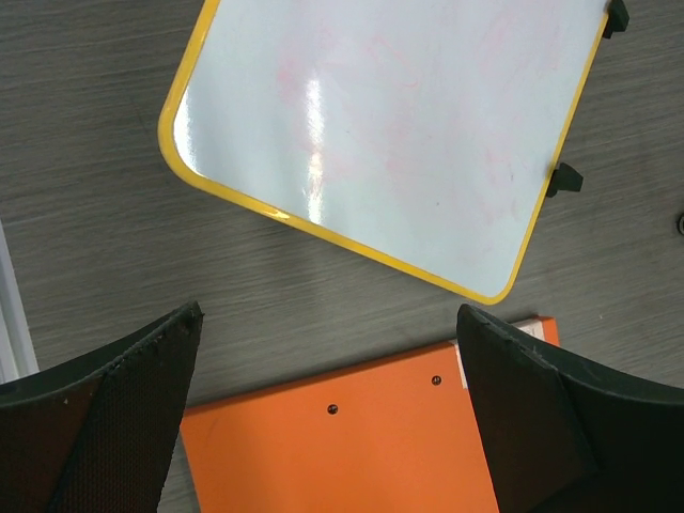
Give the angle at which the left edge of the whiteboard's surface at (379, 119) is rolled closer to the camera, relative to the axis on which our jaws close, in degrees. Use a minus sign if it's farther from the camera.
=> 33
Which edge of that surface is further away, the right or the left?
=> Right.
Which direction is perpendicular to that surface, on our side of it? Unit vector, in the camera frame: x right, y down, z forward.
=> x=0.55, y=0.16, z=-0.82
